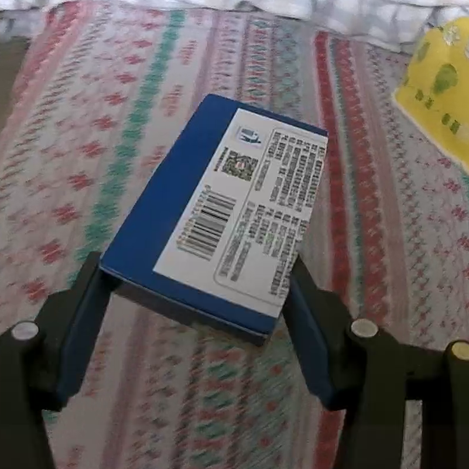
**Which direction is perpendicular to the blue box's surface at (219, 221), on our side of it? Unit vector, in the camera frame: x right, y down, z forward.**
(0.17, -0.47, -0.87)

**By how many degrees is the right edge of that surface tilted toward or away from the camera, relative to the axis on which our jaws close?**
away by 4°

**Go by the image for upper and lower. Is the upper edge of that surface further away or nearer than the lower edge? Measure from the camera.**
further away

